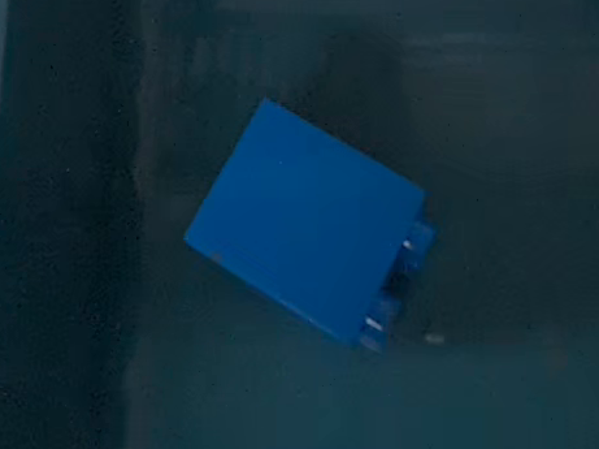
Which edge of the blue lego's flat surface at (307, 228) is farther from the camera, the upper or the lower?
upper
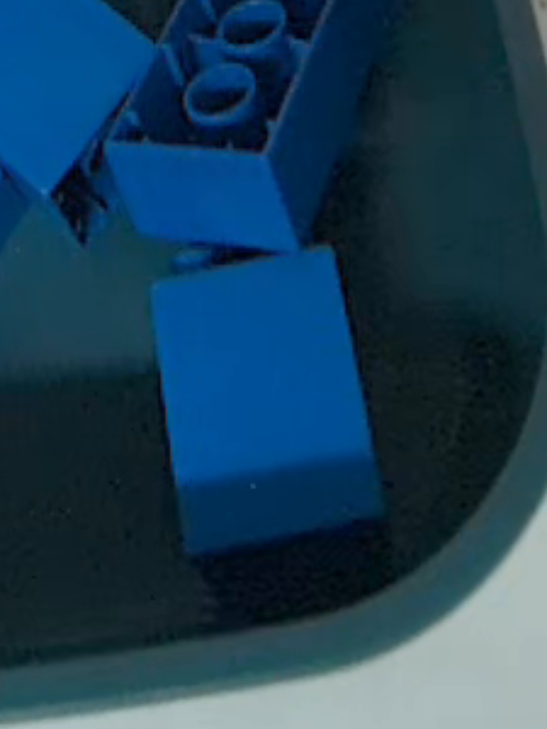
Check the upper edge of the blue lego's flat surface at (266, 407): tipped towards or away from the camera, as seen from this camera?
away
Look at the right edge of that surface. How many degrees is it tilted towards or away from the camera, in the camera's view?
7 degrees towards
